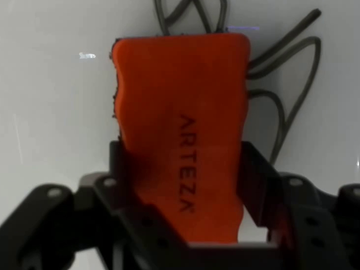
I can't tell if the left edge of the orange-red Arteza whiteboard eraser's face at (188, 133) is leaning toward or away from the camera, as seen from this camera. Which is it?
Toward
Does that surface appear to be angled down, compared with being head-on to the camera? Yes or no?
Yes
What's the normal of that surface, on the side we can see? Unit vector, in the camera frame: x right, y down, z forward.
(0.17, 0.30, -0.94)
